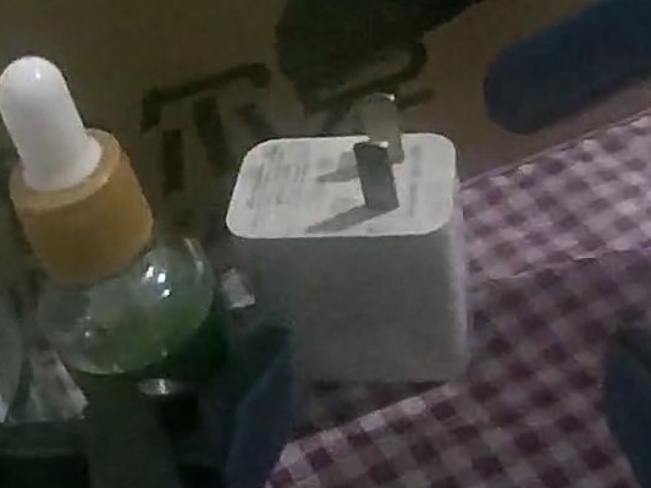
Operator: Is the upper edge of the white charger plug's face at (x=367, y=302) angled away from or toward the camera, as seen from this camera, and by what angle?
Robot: 48° toward
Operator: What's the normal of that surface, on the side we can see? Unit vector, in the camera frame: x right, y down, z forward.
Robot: (-0.07, 0.70, -0.71)
